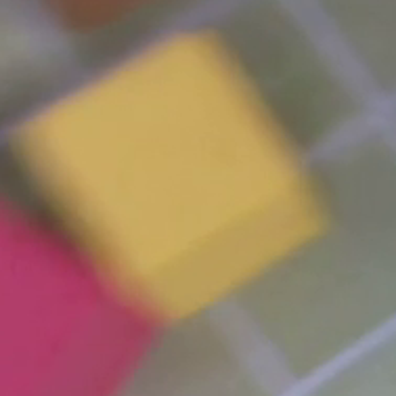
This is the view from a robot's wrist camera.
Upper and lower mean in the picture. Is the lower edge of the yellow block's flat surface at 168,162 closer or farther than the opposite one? Closer
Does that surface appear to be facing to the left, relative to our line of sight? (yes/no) Yes
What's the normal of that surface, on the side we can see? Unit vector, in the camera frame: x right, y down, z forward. (-0.23, -0.32, -0.92)
